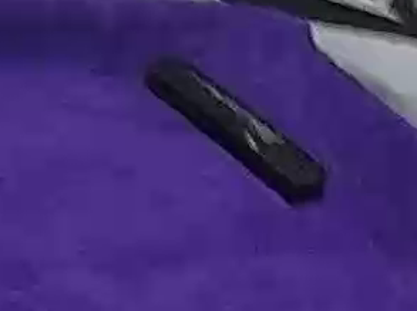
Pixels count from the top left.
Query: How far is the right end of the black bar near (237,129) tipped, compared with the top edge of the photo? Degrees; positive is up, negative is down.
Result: -39
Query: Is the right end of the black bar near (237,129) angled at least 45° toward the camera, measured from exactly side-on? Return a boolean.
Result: false
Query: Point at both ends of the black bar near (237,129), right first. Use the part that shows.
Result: (320,200) and (151,63)
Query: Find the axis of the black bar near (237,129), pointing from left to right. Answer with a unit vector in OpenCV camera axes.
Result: x=0.66, y=0.56, z=-0.51
